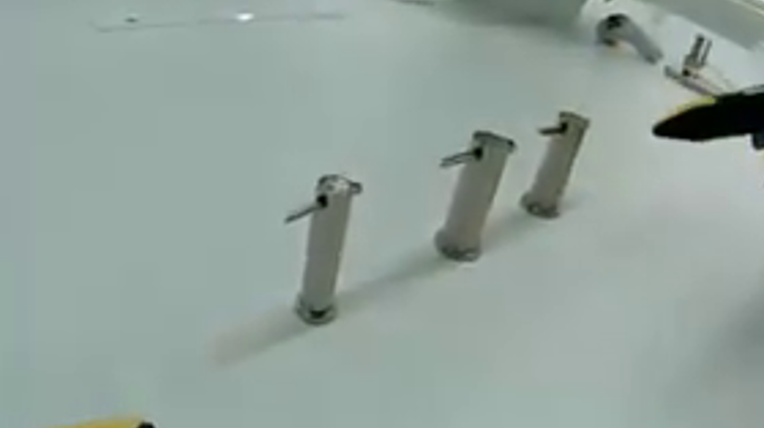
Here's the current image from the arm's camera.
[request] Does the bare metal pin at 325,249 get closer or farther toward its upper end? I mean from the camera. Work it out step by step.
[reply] Ends: upper 337,175; lower 313,323
Axis, lower to upper (right, down, forward): [0.19, -0.81, -0.55]
Result: closer
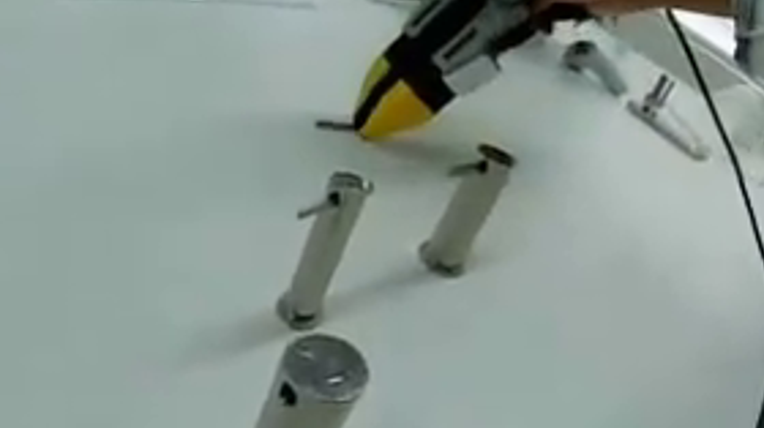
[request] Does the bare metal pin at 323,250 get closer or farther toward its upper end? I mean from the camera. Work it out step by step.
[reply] Ends: upper 352,172; lower 293,327
Axis, lower to upper (right, down, forward): [0.34, -0.78, -0.52]
Result: closer
